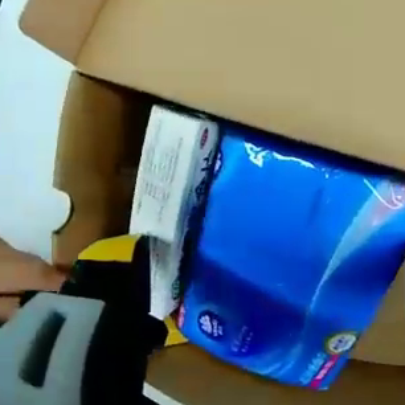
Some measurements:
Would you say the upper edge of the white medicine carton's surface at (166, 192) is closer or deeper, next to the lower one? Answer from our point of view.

Closer.

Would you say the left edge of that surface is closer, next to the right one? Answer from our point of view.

No.

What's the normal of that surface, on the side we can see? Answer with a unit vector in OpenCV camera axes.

x=-0.48, y=0.19, z=-0.86

